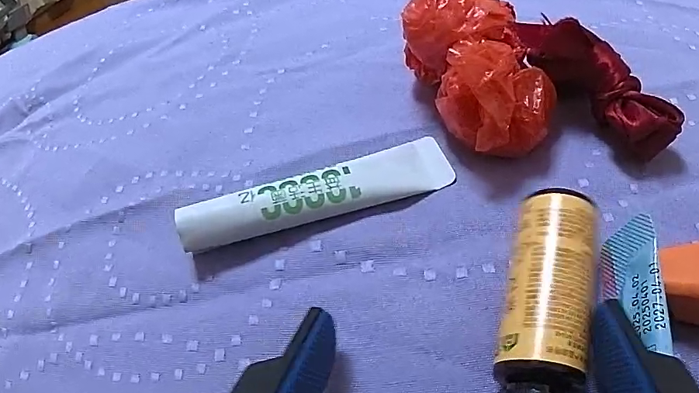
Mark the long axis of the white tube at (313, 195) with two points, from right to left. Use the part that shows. (450, 156) and (178, 237)
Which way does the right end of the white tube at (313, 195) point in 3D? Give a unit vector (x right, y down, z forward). (0.94, -0.28, 0.19)
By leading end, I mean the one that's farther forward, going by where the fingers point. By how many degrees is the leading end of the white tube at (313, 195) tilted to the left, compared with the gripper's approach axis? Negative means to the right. -63
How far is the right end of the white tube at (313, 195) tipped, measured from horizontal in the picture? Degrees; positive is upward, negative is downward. 17
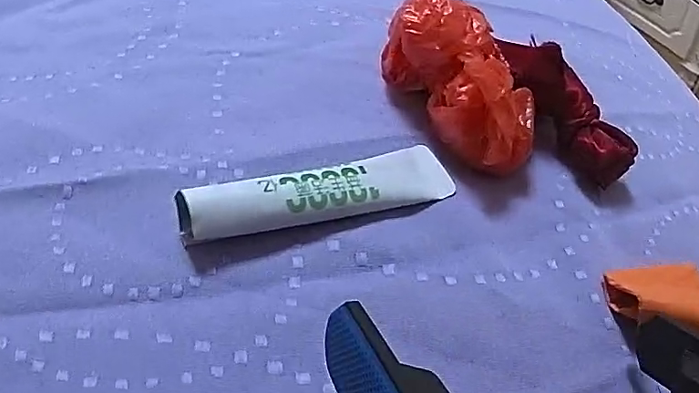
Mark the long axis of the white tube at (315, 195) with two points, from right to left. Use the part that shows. (452, 166) and (177, 222)
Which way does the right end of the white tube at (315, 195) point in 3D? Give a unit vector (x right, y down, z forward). (0.81, -0.17, 0.56)
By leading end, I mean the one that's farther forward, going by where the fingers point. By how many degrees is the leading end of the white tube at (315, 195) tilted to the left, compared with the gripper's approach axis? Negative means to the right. -75
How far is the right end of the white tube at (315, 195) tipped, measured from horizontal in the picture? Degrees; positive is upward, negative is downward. 12
